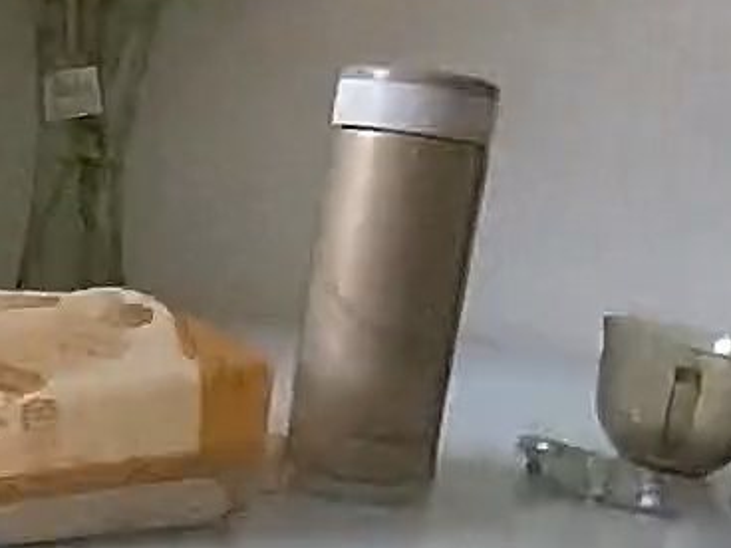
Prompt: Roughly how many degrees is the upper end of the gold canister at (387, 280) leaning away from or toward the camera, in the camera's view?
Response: Toward the camera by 5°.

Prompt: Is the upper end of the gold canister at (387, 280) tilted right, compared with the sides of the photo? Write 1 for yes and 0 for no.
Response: 1

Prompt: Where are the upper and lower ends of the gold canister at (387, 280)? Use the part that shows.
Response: (432, 69) and (345, 494)

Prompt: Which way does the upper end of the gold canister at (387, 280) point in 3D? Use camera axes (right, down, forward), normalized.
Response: [0.18, -0.98, -0.09]

